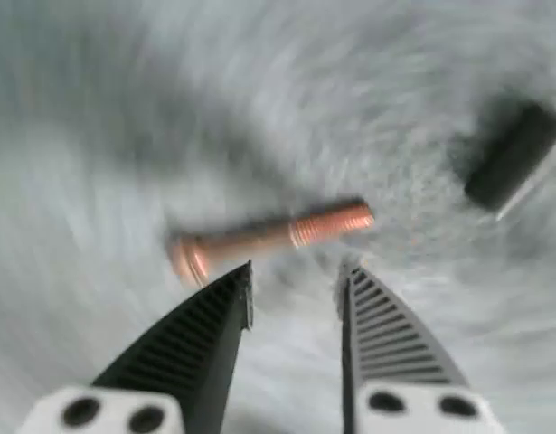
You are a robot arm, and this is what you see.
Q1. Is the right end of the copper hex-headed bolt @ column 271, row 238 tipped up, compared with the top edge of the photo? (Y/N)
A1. Y

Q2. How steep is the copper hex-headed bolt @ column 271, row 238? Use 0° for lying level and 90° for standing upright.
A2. 1°

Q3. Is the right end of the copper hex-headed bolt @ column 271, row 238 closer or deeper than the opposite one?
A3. Closer

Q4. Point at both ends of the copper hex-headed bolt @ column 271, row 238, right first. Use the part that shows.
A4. column 372, row 214 and column 170, row 261

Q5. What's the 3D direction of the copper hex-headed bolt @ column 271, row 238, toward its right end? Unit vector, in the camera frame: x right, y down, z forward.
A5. x=0.96, y=-0.23, z=-0.16

